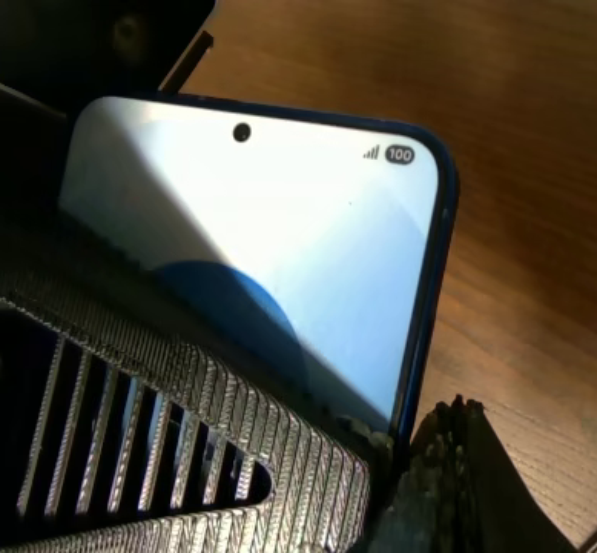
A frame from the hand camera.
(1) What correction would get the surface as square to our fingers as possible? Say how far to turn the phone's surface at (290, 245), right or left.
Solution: Turn it 17 degrees right.
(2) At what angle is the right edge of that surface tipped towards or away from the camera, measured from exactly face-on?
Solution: 31 degrees towards.
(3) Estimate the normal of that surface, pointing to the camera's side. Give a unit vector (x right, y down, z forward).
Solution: (-0.50, -0.05, -0.86)
